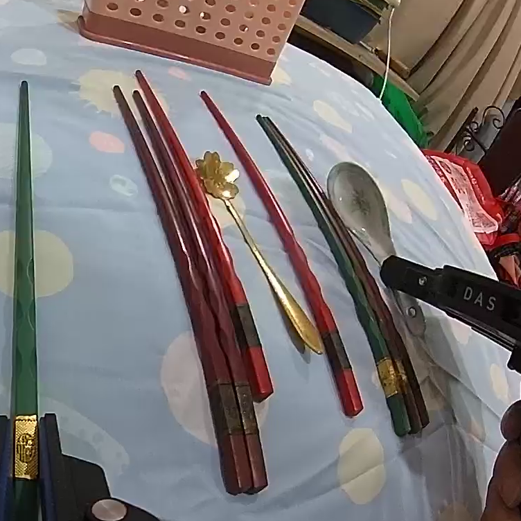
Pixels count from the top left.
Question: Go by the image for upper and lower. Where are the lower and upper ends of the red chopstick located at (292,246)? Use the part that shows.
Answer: (355,415) and (201,91)

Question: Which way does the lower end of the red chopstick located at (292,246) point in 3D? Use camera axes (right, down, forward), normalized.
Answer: (0.34, 0.79, -0.52)

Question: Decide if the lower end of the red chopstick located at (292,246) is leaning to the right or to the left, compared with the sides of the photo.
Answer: Right.

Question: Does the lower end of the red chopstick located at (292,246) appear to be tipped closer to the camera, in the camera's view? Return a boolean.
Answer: True

